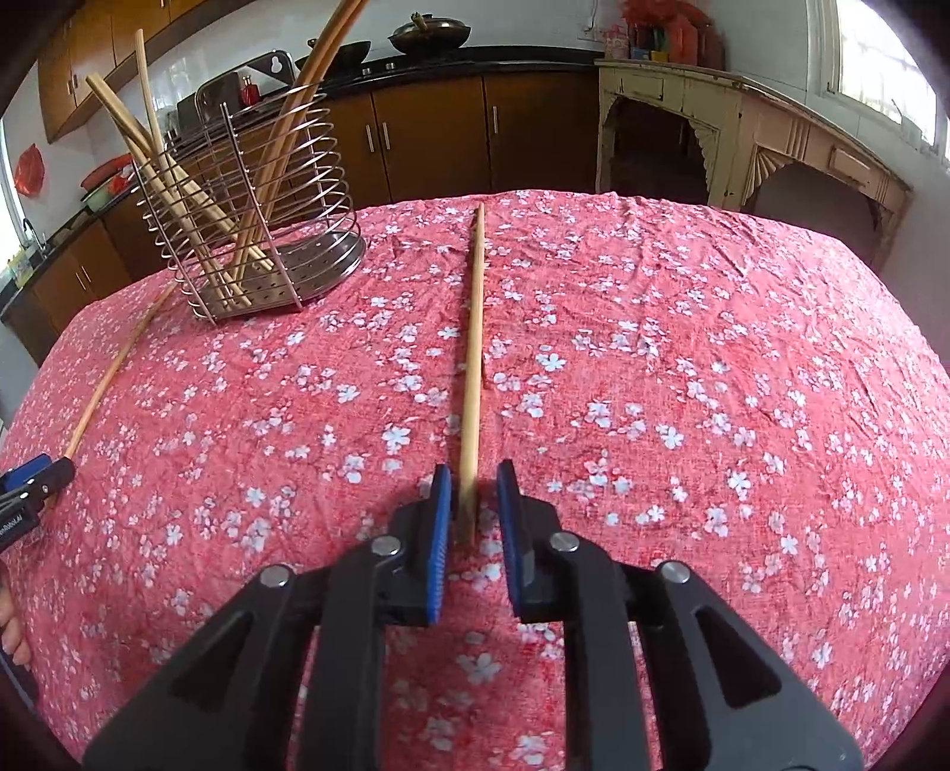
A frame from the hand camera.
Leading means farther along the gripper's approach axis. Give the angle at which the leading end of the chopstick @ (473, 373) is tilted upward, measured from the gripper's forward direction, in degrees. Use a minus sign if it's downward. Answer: 36
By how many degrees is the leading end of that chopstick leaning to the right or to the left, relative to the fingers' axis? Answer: 2 deg to the right
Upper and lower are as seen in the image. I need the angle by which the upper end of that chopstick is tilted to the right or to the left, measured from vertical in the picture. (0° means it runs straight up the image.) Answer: 3 deg to the right
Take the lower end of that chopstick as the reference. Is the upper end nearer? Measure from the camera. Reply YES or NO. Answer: NO
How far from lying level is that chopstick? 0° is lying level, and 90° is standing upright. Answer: 0 deg
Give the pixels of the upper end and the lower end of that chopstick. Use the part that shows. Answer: (481, 203) and (465, 543)
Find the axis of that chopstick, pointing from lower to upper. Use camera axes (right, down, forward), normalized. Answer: (0.03, -0.77, 0.64)
